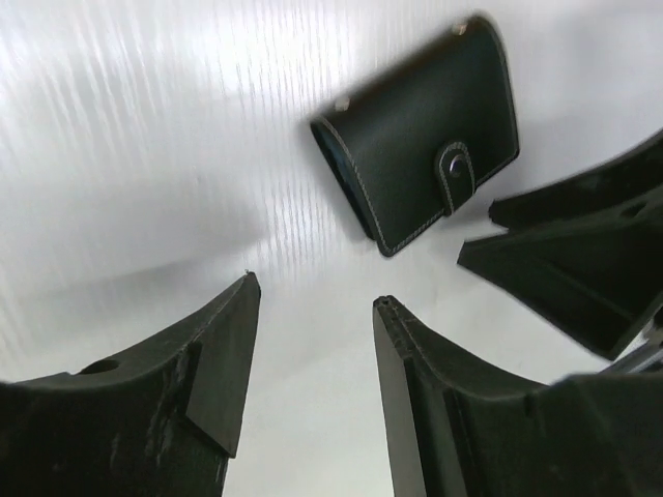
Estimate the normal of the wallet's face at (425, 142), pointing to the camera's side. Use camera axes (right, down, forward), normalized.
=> (0.47, 0.27, -0.84)
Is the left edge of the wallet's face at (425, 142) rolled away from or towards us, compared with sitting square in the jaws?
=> Towards.
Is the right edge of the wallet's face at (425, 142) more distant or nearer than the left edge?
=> More distant.
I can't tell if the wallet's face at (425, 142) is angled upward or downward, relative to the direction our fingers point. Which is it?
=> Up.
